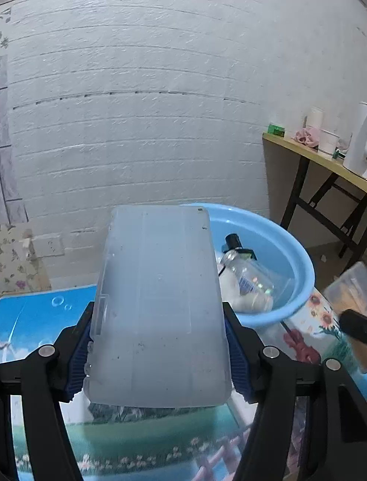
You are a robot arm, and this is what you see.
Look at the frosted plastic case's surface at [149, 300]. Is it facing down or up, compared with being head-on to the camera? up
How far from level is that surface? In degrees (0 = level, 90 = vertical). 17 degrees
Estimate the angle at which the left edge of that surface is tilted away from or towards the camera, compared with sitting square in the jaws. towards the camera by 3 degrees
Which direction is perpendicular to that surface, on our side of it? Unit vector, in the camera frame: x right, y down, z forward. (0.16, -0.63, -0.76)
